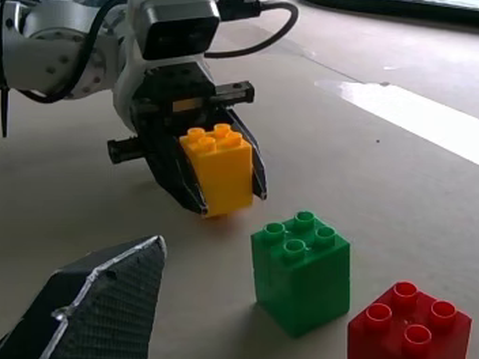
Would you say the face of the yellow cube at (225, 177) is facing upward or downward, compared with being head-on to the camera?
Downward.
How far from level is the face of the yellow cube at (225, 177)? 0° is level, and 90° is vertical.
85 deg.
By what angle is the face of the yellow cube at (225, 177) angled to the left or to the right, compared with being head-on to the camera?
18 deg to the right.
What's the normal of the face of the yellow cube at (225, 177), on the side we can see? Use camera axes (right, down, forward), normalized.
(0.29, 0.51, -0.81)
